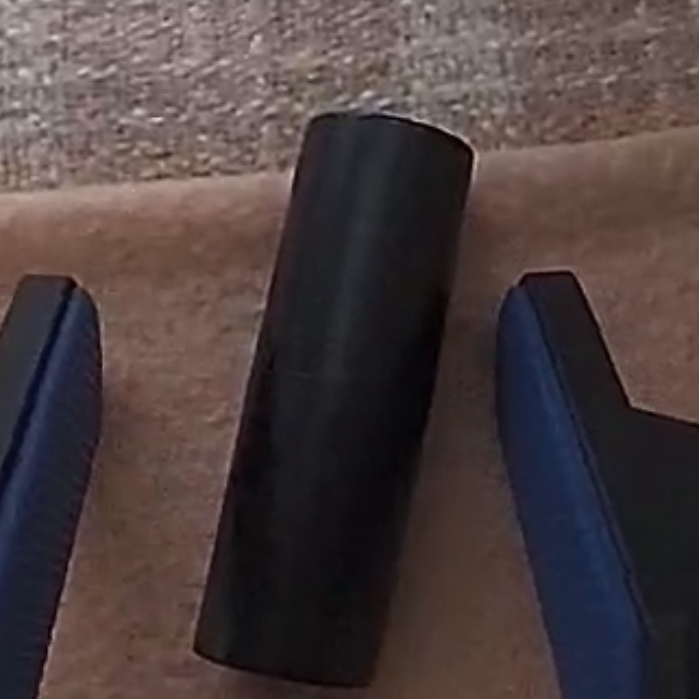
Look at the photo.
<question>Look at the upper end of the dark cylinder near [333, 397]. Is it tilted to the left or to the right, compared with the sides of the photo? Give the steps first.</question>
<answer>Ends: upper [387, 115]; lower [275, 677]
Result: right</answer>
